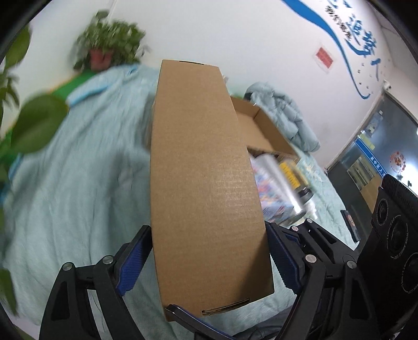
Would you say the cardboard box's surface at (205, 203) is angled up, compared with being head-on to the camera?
yes
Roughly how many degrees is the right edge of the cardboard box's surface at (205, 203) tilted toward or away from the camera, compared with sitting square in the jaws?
away by 14°
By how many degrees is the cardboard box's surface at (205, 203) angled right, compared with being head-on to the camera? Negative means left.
14
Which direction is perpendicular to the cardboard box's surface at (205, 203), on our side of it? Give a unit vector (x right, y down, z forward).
[0.26, -0.43, -0.86]
